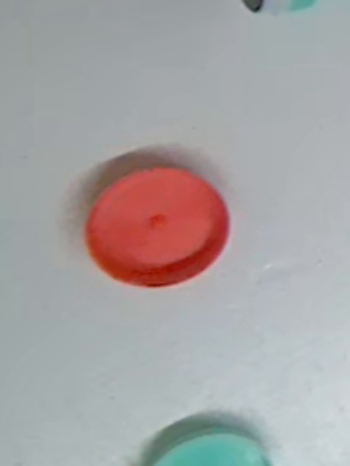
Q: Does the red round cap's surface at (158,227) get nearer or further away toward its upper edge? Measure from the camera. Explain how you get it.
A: Normal (right, down, forward): (0.03, 0.19, -0.98)
Result: nearer
